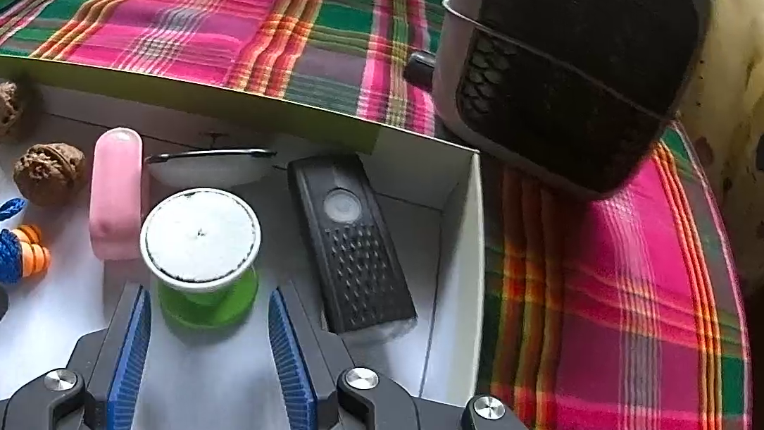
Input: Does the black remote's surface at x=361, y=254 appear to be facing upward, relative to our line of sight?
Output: Yep
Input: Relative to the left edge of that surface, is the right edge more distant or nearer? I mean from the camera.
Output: More distant
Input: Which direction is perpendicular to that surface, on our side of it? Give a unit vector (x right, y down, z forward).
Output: [0.27, -0.58, -0.77]
